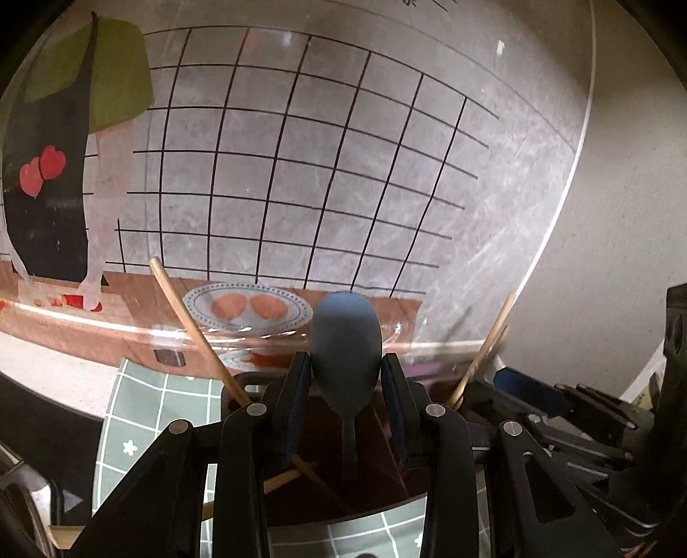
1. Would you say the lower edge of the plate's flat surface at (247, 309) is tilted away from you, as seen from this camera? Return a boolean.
True
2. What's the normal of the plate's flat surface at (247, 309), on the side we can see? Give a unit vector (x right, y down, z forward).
(0.22, 0.51, -0.83)
